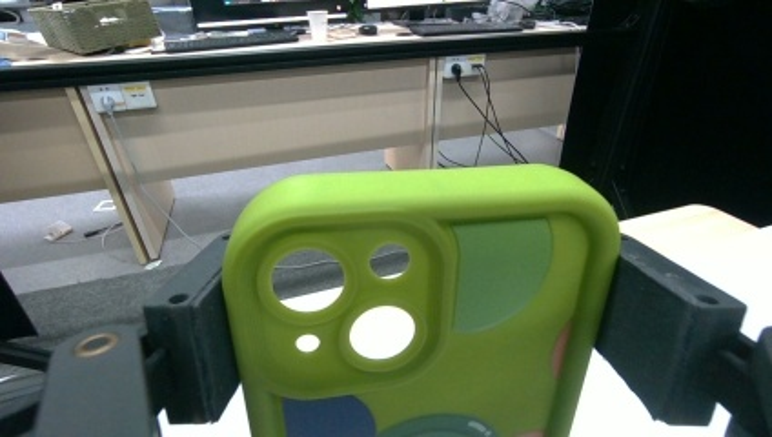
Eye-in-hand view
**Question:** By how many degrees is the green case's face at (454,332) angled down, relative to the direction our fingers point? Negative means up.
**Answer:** 5

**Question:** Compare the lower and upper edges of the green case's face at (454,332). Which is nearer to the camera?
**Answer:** Upper

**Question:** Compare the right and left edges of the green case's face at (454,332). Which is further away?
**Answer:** Right

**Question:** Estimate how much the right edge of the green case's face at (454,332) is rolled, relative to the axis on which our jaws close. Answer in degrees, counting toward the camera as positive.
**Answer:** -7

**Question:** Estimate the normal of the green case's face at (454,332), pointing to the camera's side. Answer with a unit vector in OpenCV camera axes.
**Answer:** [0.12, 0.37, -0.92]

